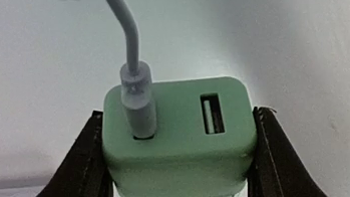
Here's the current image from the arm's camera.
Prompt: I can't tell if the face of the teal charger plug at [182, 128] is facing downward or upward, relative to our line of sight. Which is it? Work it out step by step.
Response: Normal (right, down, forward): [-0.02, -0.43, -0.90]
Result: up

